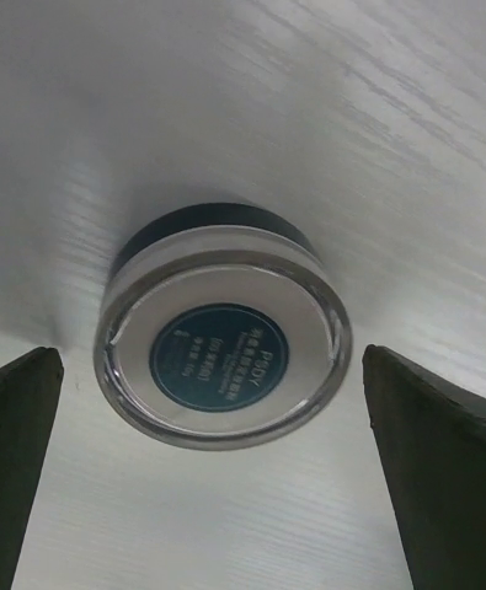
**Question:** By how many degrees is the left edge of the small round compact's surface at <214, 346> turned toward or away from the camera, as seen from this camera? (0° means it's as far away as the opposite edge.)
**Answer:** 4° toward

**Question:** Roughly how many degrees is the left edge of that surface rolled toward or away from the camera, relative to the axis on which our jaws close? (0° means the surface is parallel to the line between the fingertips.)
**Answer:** 3° toward

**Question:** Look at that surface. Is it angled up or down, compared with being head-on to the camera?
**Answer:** down

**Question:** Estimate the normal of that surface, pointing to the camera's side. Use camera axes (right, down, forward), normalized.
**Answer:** (0.10, 0.51, -0.85)

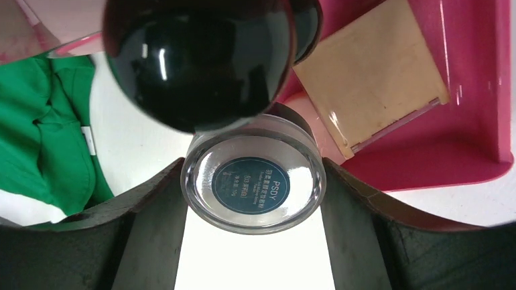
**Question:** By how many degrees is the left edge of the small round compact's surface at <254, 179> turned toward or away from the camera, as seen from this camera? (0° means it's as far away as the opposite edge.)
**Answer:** 3° away

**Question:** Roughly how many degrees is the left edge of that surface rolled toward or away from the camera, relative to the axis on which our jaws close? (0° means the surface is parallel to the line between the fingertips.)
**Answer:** 2° away

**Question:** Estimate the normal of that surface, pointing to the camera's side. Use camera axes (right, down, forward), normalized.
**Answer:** (-0.03, 0.50, -0.87)

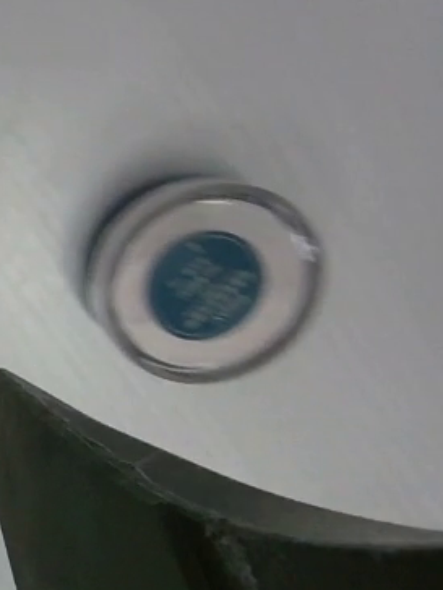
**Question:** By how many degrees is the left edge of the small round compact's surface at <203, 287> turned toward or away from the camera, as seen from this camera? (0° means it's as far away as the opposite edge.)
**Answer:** 22° toward

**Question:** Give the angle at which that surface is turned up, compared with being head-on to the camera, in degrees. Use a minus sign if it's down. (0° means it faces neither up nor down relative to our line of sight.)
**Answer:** -17

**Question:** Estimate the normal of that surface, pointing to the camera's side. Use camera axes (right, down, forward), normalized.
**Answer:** (0.37, 0.28, -0.89)

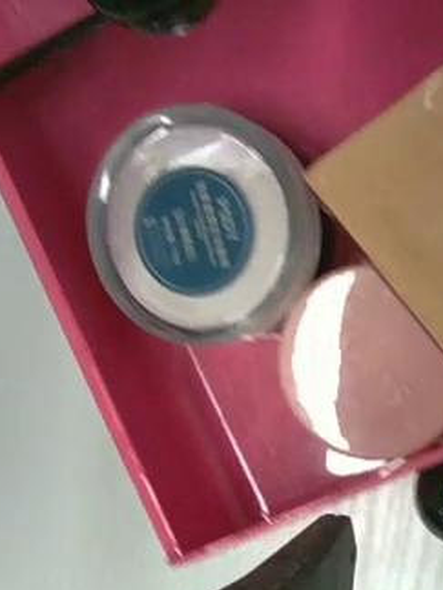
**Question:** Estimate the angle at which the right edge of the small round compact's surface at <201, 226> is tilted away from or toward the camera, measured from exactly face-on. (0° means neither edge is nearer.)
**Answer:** 29° toward

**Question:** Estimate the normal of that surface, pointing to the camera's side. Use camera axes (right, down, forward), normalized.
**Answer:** (-0.47, -0.04, -0.88)

